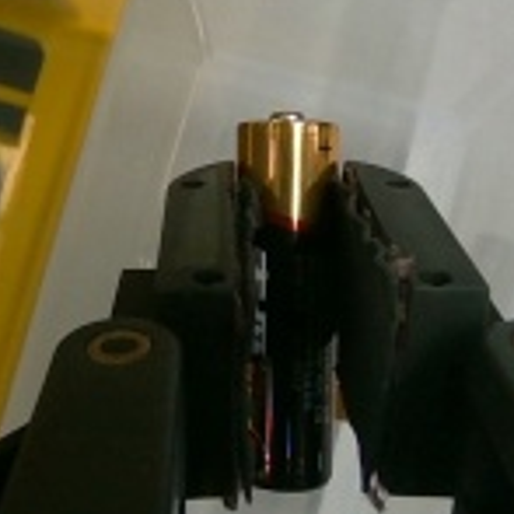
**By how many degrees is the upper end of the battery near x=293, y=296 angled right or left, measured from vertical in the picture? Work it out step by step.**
Ends: upper x=295, y=113; lower x=290, y=488
Result: Right by 1°

